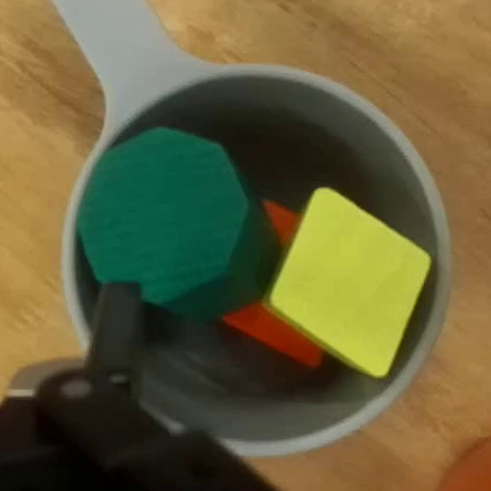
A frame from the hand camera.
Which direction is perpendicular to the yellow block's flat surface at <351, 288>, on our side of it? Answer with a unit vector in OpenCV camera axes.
(-0.01, -0.06, -1.00)
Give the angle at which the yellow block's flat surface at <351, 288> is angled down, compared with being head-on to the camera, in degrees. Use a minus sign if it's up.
-1
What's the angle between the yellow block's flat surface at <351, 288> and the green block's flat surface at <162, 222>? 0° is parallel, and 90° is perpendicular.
13 deg
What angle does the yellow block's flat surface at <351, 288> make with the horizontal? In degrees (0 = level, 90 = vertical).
3 deg
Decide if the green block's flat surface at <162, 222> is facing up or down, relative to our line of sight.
Up
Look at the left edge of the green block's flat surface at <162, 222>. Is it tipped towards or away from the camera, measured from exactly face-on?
Away
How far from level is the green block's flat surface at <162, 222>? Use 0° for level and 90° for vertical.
15 deg
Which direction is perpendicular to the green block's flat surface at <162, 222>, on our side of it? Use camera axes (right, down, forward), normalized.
(-0.21, -0.14, -0.97)
